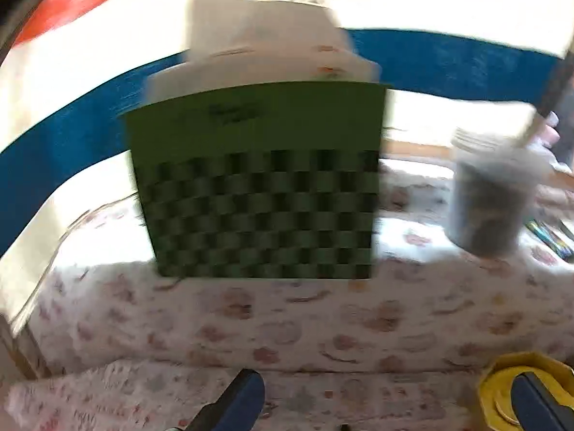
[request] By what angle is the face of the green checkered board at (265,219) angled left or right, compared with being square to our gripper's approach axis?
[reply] Right by 7°
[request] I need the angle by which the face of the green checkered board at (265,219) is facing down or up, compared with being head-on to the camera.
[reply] Down by 28°
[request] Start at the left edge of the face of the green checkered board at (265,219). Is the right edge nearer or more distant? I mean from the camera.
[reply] Nearer
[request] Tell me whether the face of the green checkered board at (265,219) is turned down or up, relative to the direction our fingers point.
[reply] Down
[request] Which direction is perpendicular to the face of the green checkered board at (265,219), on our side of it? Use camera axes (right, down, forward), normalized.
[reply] (-0.15, 0.45, -0.88)
